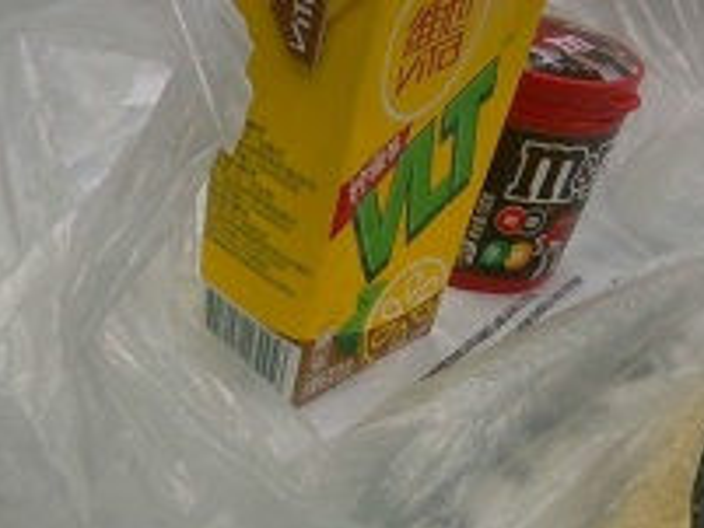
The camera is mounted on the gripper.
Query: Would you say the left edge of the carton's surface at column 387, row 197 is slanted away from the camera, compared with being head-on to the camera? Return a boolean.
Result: false
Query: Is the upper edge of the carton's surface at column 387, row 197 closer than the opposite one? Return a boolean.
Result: true
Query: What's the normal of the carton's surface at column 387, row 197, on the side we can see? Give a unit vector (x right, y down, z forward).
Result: [0.72, 0.47, -0.50]
